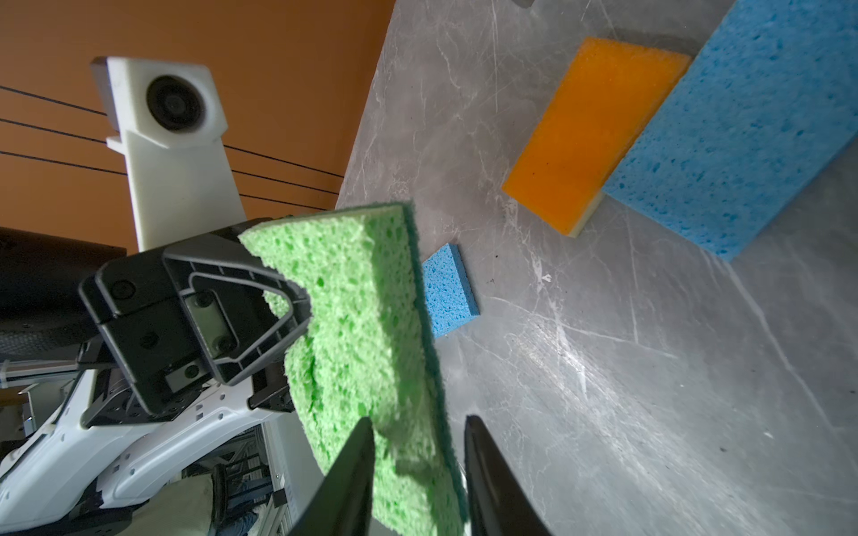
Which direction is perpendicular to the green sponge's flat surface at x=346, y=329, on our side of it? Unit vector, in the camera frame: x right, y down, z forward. (-0.54, 0.35, -0.76)
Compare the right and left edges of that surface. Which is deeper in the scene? left
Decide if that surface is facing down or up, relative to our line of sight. down
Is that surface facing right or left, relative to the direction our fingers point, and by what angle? left by 35°
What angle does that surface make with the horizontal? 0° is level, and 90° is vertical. 26°
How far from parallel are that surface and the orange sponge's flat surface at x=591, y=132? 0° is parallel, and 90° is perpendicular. 25°
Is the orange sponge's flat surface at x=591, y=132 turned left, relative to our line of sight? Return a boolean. true
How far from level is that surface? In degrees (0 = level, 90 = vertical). 1°
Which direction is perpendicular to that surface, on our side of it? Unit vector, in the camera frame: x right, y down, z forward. (-0.73, -0.03, -0.69)
